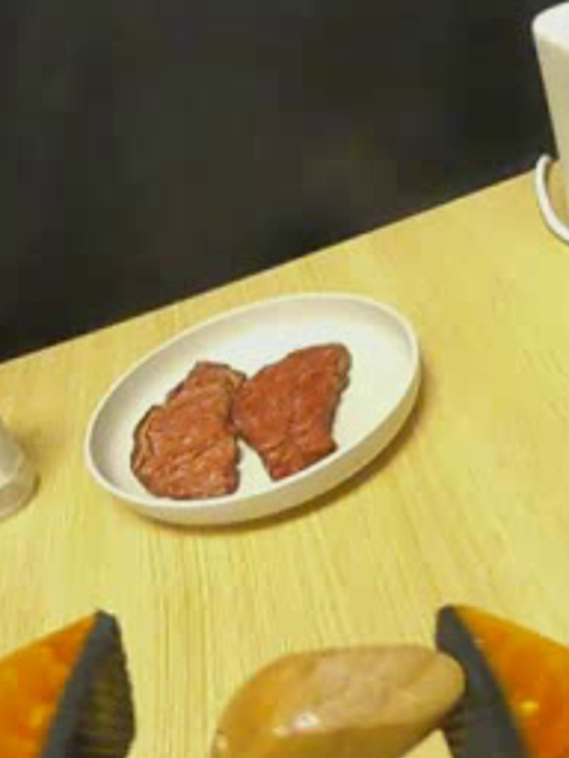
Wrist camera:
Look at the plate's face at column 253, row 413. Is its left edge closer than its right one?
No.
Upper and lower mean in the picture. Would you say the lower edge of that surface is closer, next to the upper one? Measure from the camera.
Yes.
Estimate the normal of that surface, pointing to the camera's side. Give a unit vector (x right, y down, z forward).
x=-0.38, y=-0.75, z=-0.55
